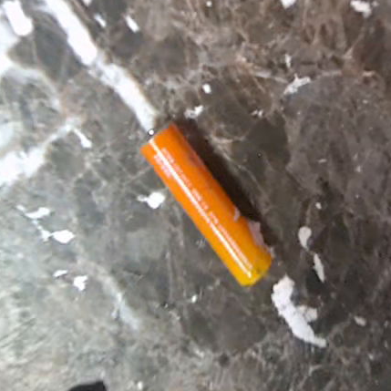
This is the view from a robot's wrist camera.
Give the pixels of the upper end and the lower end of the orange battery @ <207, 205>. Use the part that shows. <154, 136> and <262, 276>
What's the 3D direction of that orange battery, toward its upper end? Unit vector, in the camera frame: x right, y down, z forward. (-0.64, -0.75, -0.17)
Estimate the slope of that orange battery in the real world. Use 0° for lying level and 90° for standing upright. 1 degree.
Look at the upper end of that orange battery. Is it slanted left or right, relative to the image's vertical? Left.
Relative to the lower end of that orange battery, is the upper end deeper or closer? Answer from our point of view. Closer.
